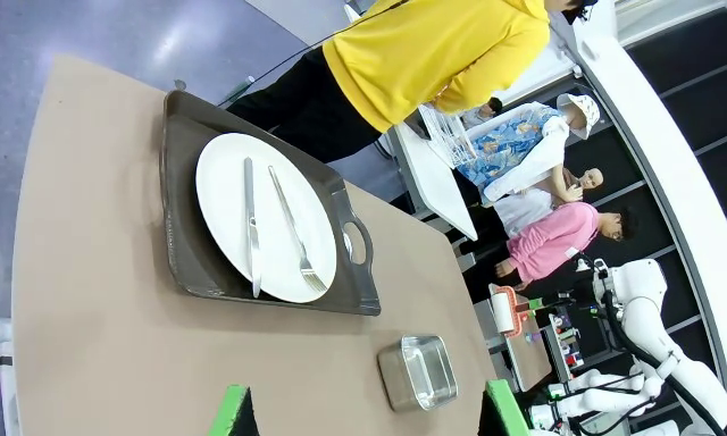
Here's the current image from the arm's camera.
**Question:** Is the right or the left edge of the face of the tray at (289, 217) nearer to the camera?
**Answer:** left

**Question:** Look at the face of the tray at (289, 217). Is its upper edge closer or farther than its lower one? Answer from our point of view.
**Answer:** farther

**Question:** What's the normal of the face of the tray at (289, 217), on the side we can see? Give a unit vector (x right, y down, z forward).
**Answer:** x=0.77, y=-0.43, z=-0.48

